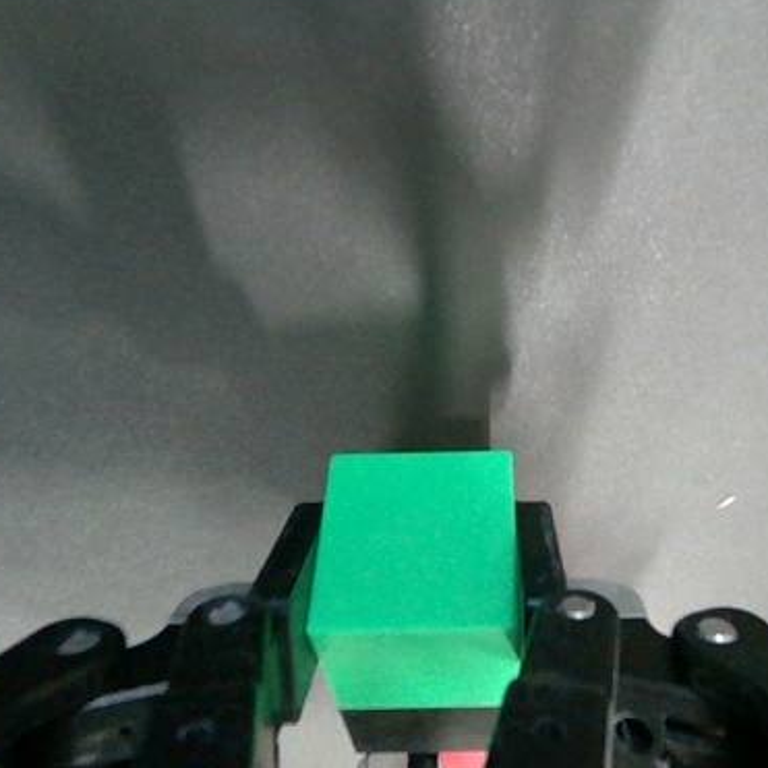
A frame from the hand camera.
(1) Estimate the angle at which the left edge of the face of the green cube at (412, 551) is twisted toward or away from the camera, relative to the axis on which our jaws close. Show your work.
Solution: Normal (right, down, forward): x=-0.09, y=-0.63, z=-0.77
Line between the fingertips: x=0.99, y=-0.01, z=-0.12
Result: toward by 1 degree
